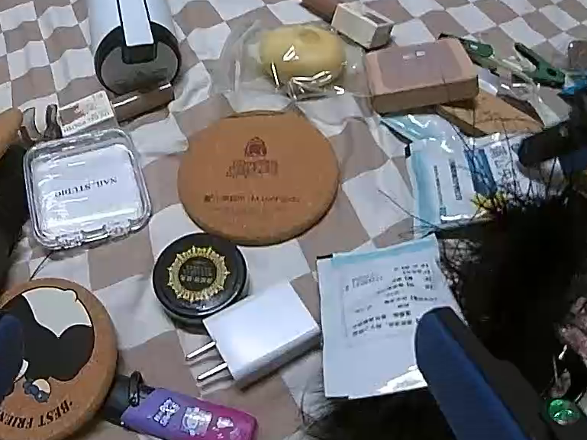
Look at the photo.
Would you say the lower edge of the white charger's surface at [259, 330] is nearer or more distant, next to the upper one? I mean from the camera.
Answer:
nearer
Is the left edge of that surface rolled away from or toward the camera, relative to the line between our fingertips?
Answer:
away
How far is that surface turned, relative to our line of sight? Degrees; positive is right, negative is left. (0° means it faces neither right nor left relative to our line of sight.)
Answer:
-3
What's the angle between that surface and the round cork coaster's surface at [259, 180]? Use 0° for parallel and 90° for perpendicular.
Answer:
1°
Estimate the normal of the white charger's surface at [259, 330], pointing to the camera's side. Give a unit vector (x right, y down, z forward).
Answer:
(0.01, -0.52, -0.86)
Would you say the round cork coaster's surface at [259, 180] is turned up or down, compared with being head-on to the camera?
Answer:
up
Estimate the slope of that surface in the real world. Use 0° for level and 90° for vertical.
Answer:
3°
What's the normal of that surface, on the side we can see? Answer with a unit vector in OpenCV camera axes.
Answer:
(0.01, -0.50, -0.86)
